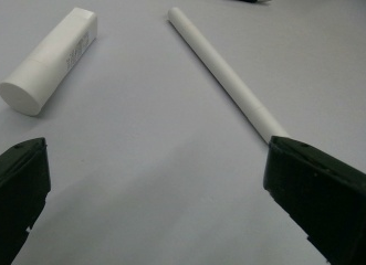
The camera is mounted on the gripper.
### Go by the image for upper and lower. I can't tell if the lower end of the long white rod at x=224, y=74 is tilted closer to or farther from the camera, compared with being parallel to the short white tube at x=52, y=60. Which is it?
farther

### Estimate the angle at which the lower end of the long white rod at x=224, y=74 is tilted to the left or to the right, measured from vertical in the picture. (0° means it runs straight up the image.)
40 deg right

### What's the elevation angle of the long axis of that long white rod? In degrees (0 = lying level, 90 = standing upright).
0 deg

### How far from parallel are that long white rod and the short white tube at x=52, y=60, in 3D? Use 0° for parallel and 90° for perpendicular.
42 deg

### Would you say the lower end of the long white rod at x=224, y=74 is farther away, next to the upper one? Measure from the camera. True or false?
false

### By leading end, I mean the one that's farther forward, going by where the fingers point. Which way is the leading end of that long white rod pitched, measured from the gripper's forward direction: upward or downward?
up

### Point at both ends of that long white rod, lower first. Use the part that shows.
x=280, y=141 and x=169, y=9

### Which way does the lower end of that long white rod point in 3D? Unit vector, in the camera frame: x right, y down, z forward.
[0.48, 0.79, -0.37]

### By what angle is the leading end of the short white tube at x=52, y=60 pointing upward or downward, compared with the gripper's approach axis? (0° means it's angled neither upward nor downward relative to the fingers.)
35 deg up

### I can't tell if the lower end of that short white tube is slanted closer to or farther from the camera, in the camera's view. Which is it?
closer

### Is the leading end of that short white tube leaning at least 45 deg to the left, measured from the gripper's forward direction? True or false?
false

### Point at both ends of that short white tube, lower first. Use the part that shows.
x=10, y=107 and x=94, y=12

